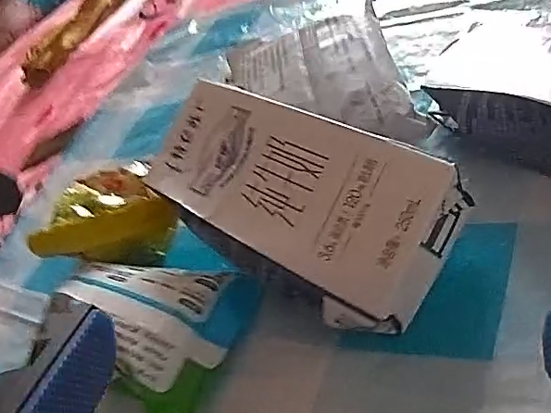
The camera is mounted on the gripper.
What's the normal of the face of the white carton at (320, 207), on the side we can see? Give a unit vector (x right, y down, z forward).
[-0.54, -0.28, -0.79]
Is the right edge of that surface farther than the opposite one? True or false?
False
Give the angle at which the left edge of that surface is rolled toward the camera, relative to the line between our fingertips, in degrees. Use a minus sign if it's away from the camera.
-27
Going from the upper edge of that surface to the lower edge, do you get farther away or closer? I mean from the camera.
Closer
